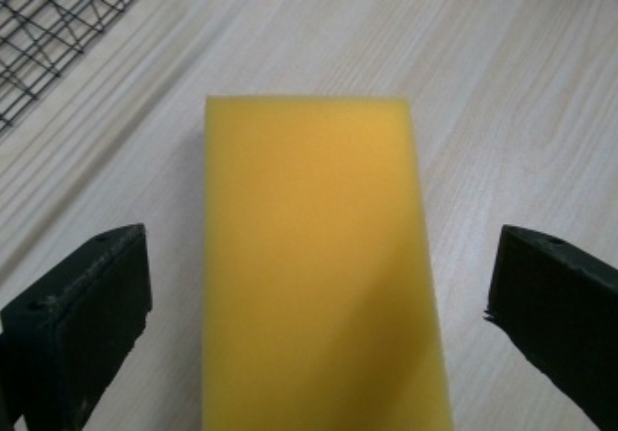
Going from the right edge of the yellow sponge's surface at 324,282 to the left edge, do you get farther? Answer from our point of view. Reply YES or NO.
NO
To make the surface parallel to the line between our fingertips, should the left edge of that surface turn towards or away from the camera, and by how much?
turn it 4° away from the camera
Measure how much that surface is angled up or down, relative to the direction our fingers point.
32° up
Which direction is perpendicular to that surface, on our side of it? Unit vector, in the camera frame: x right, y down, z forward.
(0.13, -0.25, -0.96)
